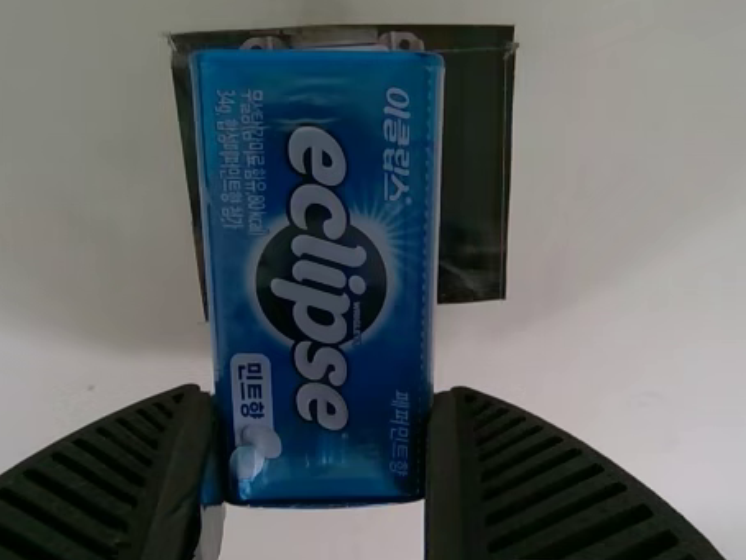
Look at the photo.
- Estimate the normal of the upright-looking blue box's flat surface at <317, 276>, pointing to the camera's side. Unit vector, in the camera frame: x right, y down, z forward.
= x=0.06, y=0.16, z=-0.98
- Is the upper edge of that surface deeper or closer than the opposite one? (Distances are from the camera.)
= closer
